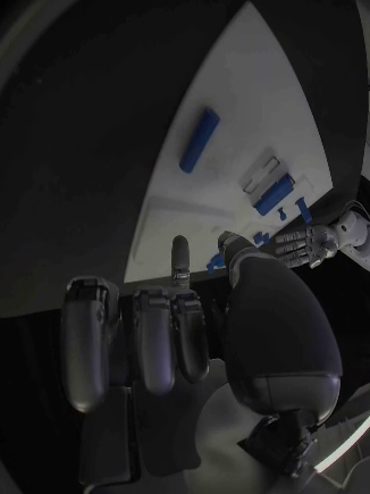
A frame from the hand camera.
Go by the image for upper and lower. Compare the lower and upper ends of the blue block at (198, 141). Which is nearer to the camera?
upper
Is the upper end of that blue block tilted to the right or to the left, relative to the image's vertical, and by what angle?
right by 28 degrees
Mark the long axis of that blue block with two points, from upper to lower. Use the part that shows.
(214, 112) and (183, 171)
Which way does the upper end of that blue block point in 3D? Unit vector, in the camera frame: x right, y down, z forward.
(0.42, -0.50, -0.76)
